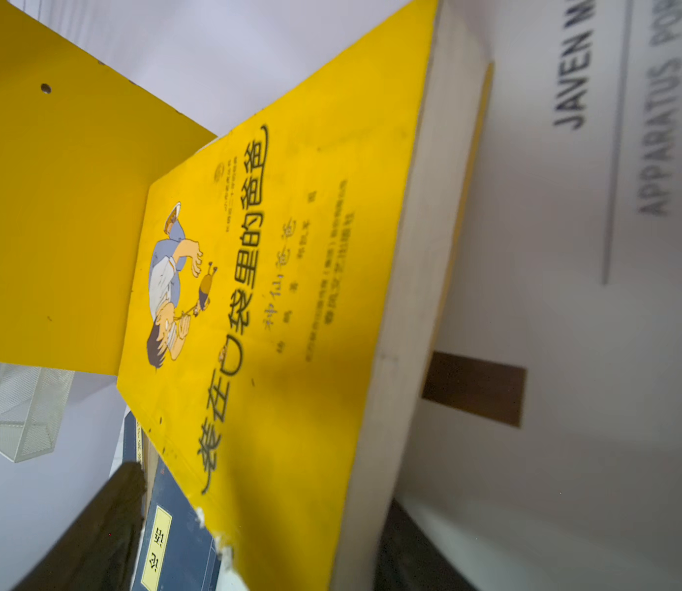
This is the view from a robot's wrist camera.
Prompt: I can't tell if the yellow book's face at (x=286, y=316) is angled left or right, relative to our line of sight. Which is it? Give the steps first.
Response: Normal (right, down, forward): (-0.65, -0.17, -0.74)
Result: left

